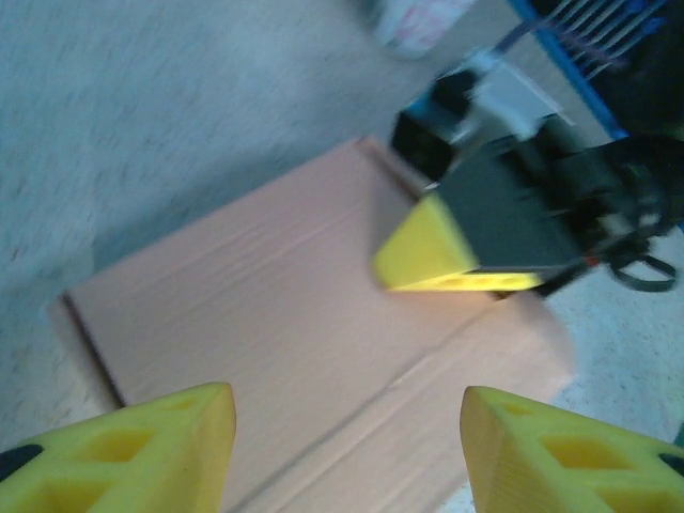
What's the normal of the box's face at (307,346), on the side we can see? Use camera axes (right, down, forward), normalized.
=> [0.19, -0.44, -0.88]
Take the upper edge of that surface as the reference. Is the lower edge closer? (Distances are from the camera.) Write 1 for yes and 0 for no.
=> 1
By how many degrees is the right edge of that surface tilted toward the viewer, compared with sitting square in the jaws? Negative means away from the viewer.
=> -12
